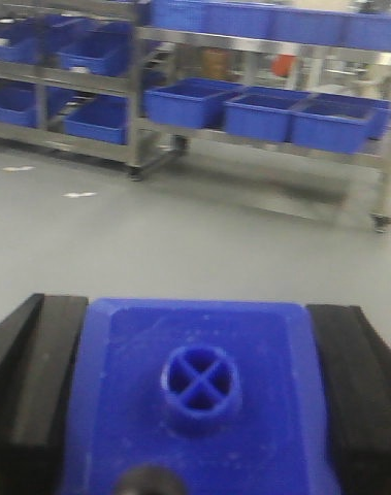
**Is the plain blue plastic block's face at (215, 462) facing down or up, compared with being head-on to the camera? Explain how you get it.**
Normal (right, down, forward): x=0.06, y=-0.72, z=-0.69
Result: Up

